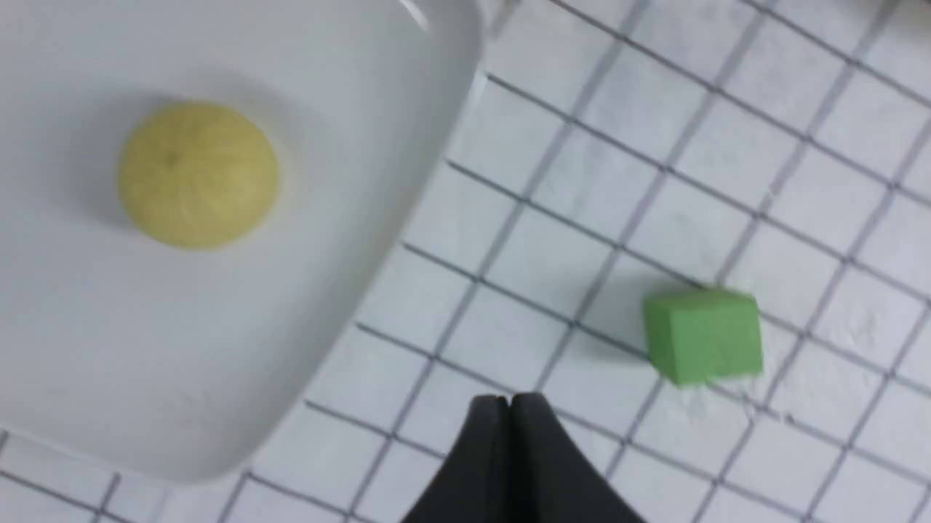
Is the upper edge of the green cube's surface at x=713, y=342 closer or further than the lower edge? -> closer
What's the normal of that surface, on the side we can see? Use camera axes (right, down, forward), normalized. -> (0.04, 0.10, -0.99)
